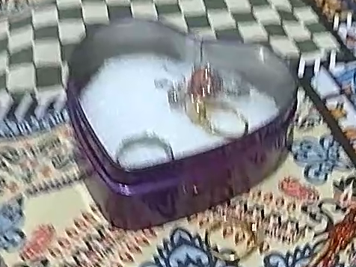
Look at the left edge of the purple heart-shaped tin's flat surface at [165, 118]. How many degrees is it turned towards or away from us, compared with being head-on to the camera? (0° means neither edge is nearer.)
2° towards us.
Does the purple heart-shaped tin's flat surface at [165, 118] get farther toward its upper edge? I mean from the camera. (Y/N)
Y
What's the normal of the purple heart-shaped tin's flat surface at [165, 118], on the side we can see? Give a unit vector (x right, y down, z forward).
[0.04, -0.75, -0.66]
